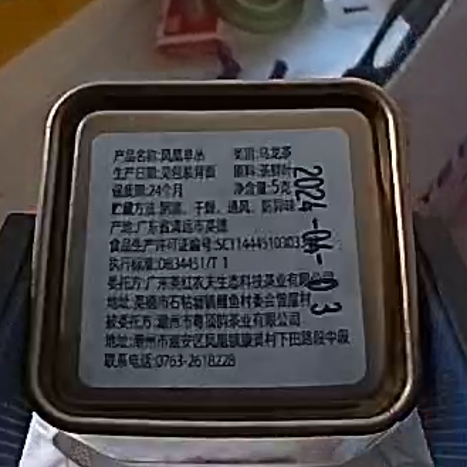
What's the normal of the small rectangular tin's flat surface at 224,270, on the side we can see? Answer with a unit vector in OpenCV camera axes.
[-0.04, -0.30, -0.95]

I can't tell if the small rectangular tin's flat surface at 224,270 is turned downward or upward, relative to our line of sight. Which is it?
upward

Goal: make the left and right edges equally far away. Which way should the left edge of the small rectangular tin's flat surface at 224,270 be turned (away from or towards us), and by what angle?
turn it 3 deg towards us

